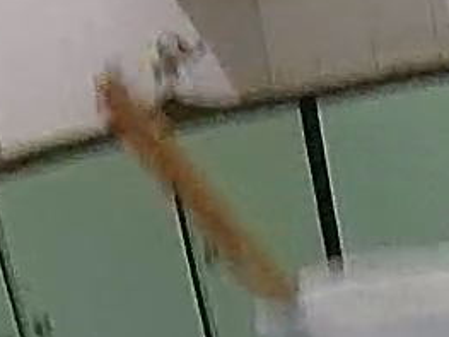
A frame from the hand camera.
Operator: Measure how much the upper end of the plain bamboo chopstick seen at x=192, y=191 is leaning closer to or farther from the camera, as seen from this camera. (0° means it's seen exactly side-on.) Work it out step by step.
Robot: Ends: upper x=97, y=79; lower x=287, y=305
Axis, lower to upper (right, down, forward): [-0.62, -0.78, -0.03]
Result: closer by 1°
